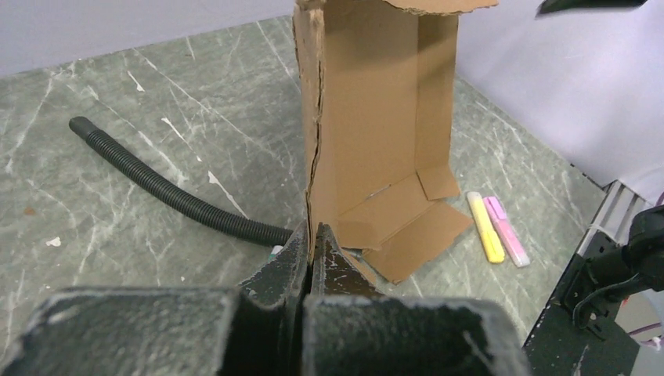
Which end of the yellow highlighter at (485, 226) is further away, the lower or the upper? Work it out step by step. Ends: upper (471, 191); lower (499, 263)
Axis, lower to upper (right, down, forward): (-0.07, -0.80, 0.60)
Result: upper
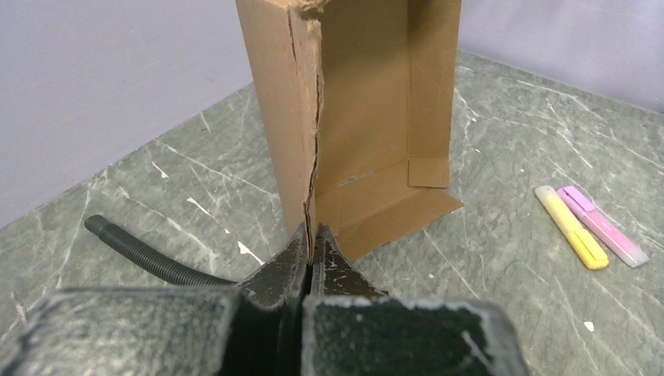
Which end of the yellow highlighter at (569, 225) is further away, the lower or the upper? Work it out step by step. Ends: upper (540, 186); lower (601, 268)
Axis, lower to upper (right, down, forward): (-0.13, -0.73, 0.67)
Result: upper
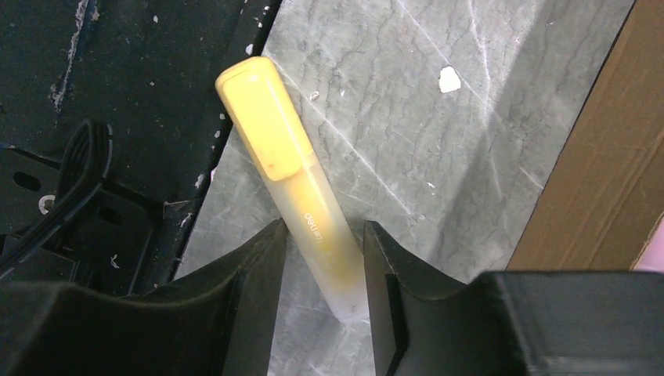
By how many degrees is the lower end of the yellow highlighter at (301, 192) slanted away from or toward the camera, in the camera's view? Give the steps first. Ends: lower (360, 320); upper (242, 61)
Axis, upper to lower (right, down, forward): (0.38, 0.89, 0.26)
Result: 16 degrees away
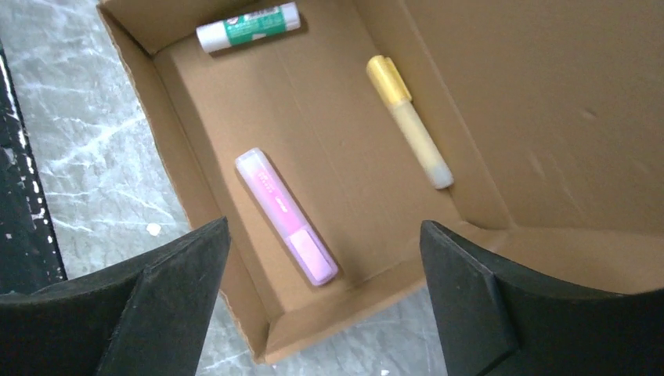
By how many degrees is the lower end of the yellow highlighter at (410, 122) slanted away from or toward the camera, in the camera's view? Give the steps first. Ends: lower (446, 187); upper (373, 57)
Axis, upper to lower (right, down, forward): (0.48, 0.88, -0.04)
Result: 5 degrees toward
